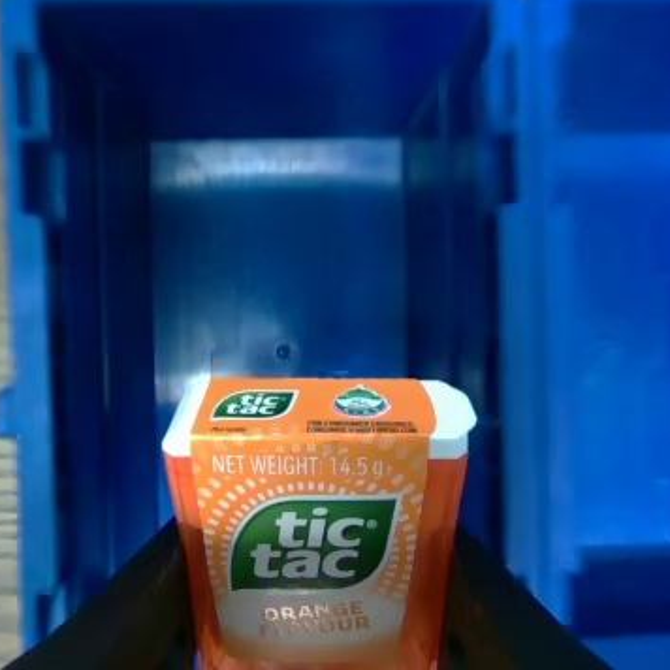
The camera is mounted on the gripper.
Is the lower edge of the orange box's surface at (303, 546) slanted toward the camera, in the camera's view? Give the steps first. Normal (right, down, forward): x=0.02, y=0.36, z=-0.93
Result: No.
